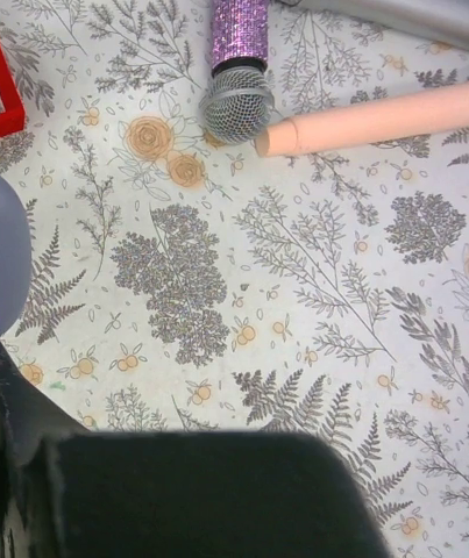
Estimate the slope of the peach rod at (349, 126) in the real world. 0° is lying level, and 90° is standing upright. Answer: 3°
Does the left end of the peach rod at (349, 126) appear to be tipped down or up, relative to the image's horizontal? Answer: down
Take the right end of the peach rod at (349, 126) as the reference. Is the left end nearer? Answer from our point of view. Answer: yes
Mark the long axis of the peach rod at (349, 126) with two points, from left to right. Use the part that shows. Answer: (255, 143) and (468, 104)
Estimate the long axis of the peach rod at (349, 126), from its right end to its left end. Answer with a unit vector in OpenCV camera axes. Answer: (-0.91, 0.17, -0.38)
